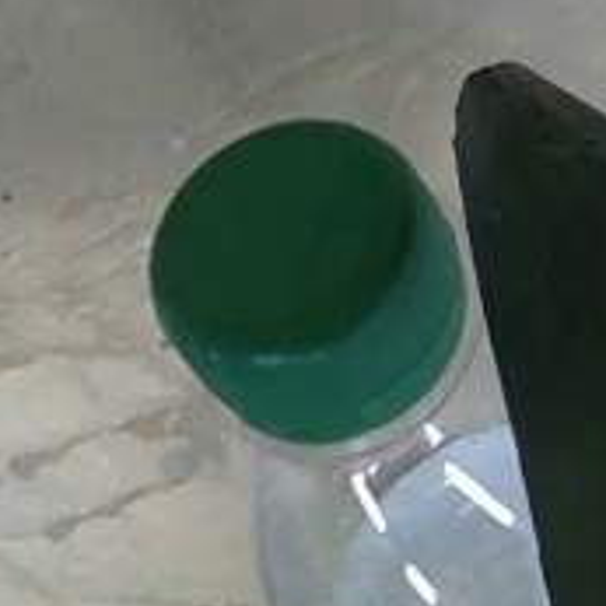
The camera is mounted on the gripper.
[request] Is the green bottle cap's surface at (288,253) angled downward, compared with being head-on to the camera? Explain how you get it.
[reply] Normal (right, down, forward): x=-0.19, y=-0.26, z=-0.95
Result: Nope.
